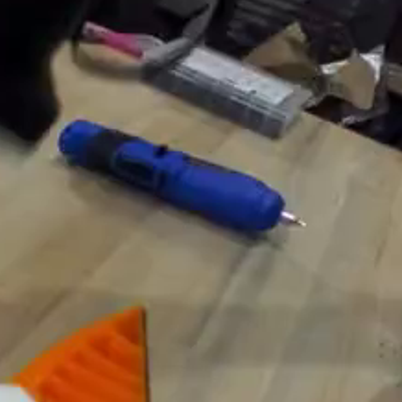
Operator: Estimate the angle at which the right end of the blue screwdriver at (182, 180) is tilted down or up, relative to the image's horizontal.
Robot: 22° down
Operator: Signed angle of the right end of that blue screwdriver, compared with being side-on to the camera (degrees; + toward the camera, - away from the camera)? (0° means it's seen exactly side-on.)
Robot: 11
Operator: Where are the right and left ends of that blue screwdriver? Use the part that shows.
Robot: (302, 228) and (61, 130)
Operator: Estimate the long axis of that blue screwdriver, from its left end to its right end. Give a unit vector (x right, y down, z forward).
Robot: [0.91, 0.38, -0.15]
